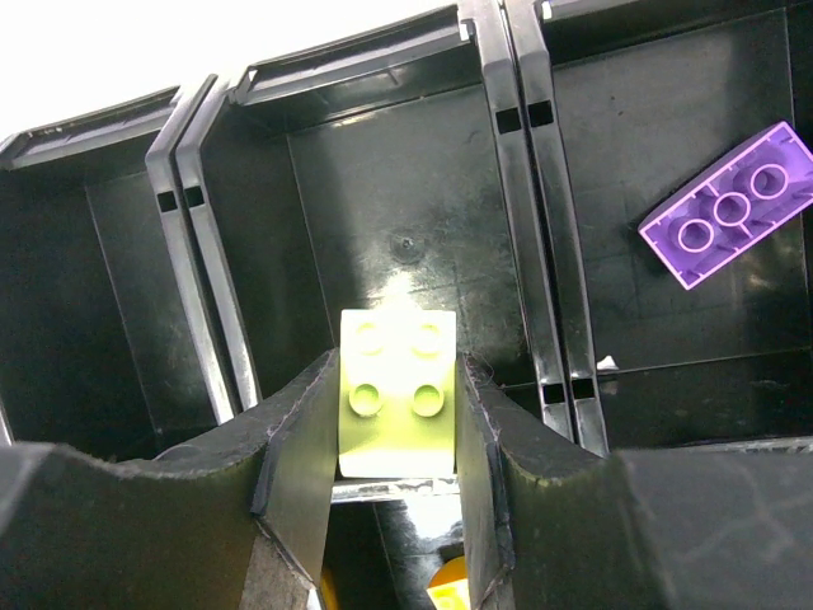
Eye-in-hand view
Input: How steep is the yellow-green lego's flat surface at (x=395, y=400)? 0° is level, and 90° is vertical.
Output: 24°
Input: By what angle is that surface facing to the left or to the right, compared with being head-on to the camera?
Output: 4° left
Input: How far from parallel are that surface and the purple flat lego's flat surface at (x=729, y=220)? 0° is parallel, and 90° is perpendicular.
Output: 19°
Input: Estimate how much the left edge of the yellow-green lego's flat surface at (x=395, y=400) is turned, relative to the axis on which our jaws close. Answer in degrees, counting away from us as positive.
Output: 1
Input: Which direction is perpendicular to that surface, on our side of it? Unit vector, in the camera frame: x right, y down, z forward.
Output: x=-0.05, y=-0.15, z=-0.99
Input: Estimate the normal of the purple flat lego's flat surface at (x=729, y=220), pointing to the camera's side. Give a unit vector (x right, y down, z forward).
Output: x=-0.29, y=0.08, z=-0.95
